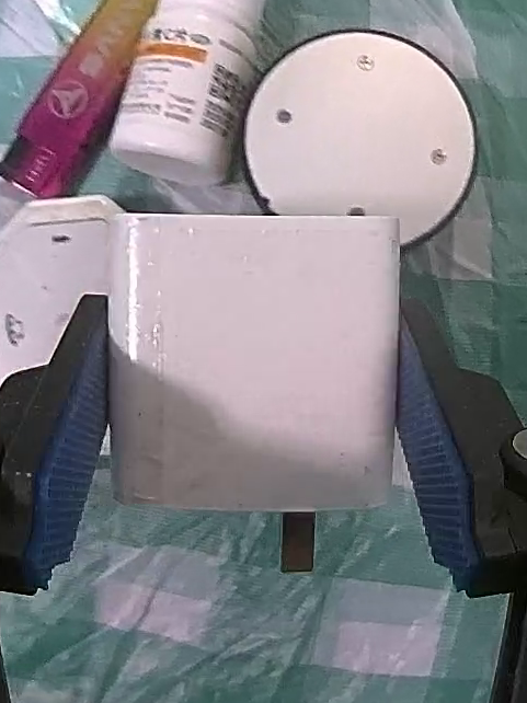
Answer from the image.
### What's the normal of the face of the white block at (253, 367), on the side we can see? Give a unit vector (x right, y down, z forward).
x=0.02, y=0.16, z=-0.99

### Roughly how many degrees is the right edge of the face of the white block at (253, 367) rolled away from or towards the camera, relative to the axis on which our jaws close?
0°

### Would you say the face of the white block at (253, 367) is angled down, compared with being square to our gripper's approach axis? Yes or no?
no

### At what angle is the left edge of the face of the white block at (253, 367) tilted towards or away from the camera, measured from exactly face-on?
0°

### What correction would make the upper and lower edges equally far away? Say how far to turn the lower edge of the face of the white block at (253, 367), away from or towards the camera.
turn it towards the camera by 11°

